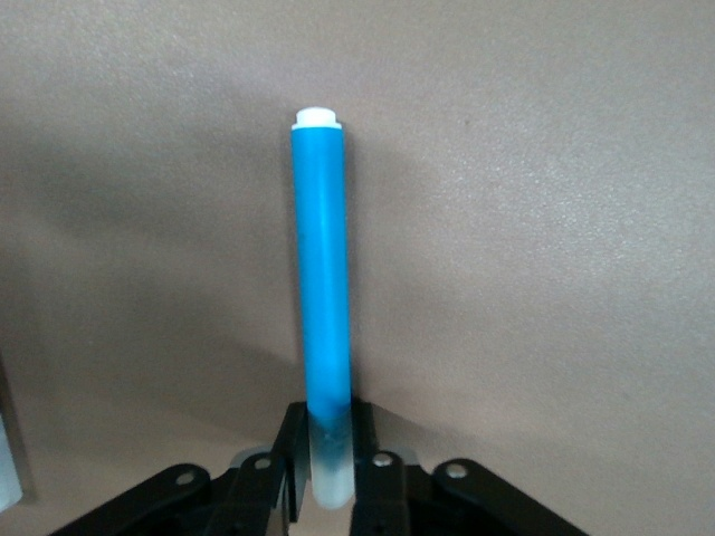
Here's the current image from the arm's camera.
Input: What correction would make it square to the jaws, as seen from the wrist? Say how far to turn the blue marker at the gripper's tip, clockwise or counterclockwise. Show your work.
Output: Ends: lower column 336, row 507; upper column 314, row 107
Axis, upper to lower (right, down, forward): x=0.03, y=0.97, z=0.24
Fingers: x=0.00, y=-0.11, z=0.99
Result: turn it clockwise by 1°
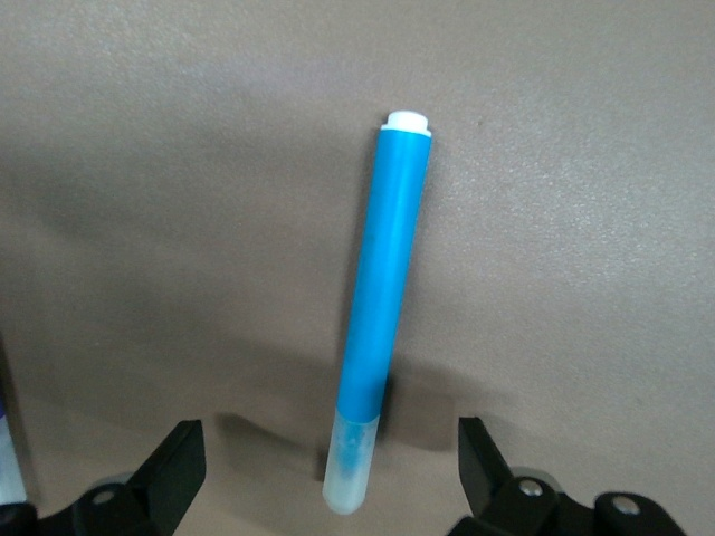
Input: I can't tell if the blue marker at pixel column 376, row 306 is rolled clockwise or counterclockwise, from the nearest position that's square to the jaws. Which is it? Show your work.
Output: Ends: lower column 339, row 513; upper column 411, row 111
Axis, upper to lower (right, down, forward): x=-0.16, y=0.96, z=0.22
Fingers: x=0.00, y=-0.11, z=0.99
Result: clockwise
